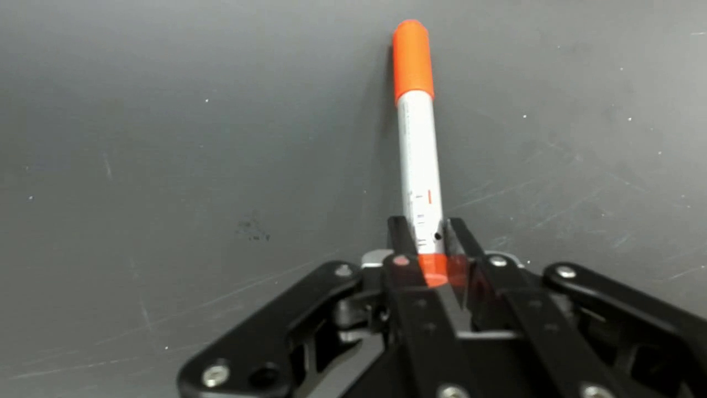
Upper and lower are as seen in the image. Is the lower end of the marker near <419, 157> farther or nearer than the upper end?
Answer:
Nearer
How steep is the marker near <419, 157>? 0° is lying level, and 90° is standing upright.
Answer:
33°
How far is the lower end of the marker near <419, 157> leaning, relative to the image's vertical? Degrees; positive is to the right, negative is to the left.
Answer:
5
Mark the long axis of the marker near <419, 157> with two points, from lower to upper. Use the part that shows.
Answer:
<429, 286> and <408, 20>
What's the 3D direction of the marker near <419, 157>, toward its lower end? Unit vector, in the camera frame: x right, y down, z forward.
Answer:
[0.00, 0.90, -0.43]
